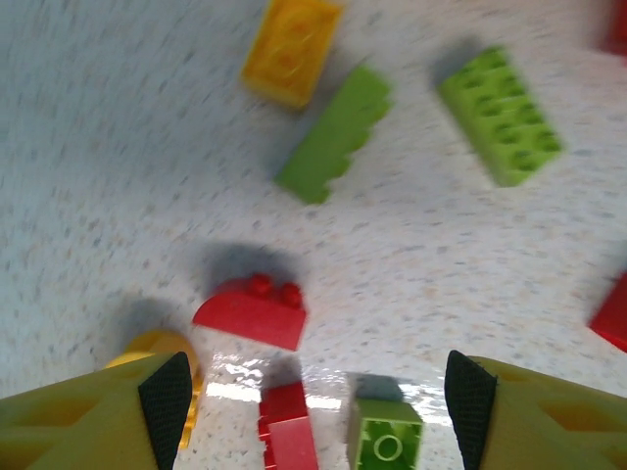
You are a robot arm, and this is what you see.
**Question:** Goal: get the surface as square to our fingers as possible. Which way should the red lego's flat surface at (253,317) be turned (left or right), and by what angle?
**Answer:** Turn it left by 8 deg

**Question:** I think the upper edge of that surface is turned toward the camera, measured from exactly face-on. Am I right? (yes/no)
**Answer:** Yes

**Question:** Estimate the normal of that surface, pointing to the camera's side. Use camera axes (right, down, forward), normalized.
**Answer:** [0.11, 0.10, -0.99]

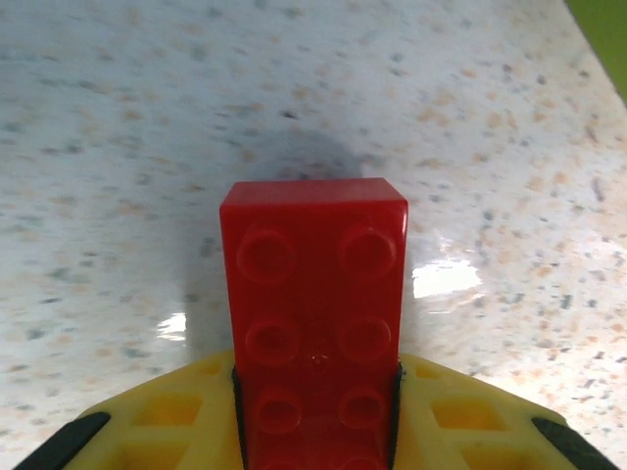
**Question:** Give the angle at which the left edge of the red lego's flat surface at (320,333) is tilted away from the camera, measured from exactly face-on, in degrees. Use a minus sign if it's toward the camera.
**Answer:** -3

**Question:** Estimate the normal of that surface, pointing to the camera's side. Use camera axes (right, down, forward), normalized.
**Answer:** [0.02, 0.27, -0.96]

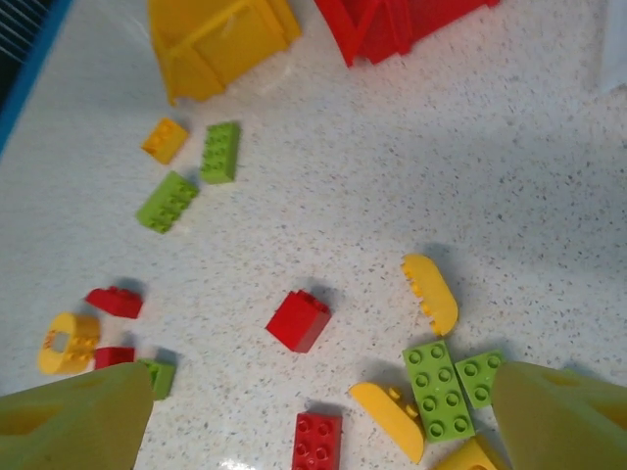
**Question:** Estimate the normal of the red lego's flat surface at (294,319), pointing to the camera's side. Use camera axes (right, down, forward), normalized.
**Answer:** [-0.37, -0.30, -0.88]

